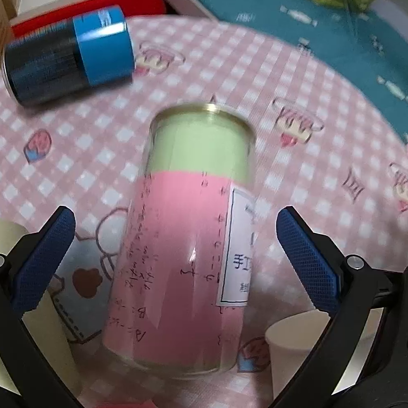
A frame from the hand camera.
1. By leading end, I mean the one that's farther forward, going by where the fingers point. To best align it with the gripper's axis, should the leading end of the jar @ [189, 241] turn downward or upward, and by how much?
Turn it down by 40°.
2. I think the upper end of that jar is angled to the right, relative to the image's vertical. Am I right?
Yep.
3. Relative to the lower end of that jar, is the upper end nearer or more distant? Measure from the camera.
More distant.
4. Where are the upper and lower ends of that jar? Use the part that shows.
[206, 102] and [167, 375]
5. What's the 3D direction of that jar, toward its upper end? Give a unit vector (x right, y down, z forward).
x=0.10, y=-0.94, z=0.34
